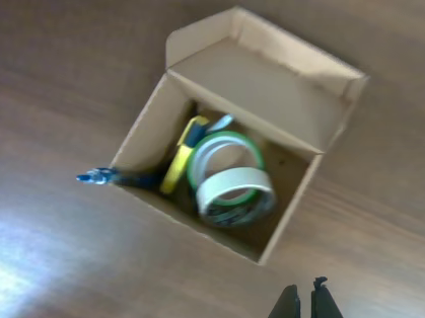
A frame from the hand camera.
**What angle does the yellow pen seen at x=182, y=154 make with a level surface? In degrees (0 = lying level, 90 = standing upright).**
27°.

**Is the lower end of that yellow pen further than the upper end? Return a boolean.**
True

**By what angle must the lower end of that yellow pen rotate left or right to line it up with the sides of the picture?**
Turn it right by 26°.

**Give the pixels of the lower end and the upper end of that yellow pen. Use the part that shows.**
x=164, y=193 and x=201, y=116

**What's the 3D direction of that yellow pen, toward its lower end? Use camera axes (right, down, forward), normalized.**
[-0.40, 0.79, 0.46]

